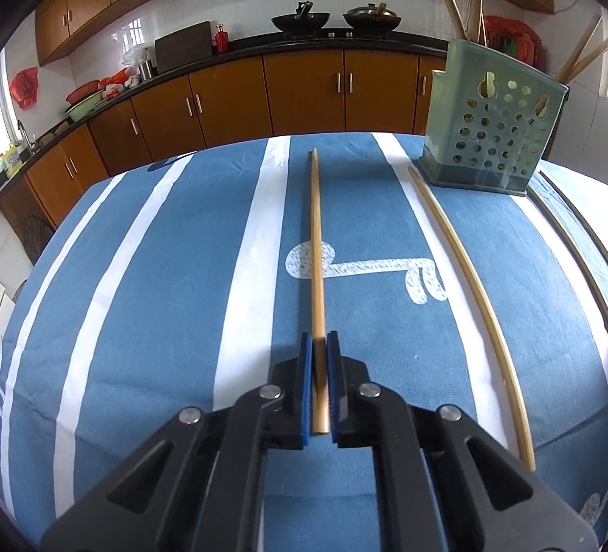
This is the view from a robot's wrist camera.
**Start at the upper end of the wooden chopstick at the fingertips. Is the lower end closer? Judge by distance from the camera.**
Yes

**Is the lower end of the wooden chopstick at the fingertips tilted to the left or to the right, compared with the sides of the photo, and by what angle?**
2 degrees right

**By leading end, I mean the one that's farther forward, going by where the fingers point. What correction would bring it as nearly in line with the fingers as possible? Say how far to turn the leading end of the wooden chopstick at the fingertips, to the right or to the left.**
Turn it 2 degrees right

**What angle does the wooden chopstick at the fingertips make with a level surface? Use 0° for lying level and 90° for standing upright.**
1 degree

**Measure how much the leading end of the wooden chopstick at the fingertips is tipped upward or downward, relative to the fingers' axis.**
35 degrees up

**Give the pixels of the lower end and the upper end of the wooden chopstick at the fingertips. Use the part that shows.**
321,433 and 314,148

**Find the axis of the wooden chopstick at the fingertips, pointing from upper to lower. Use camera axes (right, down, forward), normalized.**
(-0.01, 0.77, -0.64)

